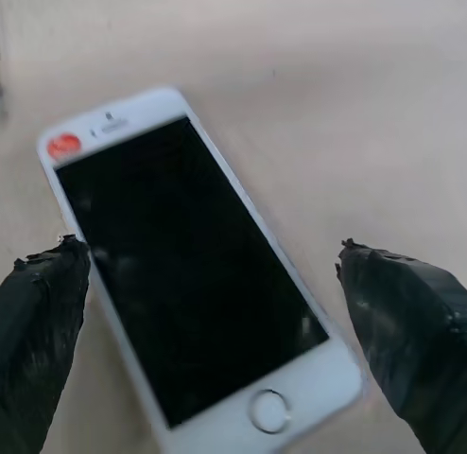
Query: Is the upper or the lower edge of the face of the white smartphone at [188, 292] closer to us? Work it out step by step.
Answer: Normal (right, down, forward): [0.15, -0.45, -0.88]
Result: Lower.
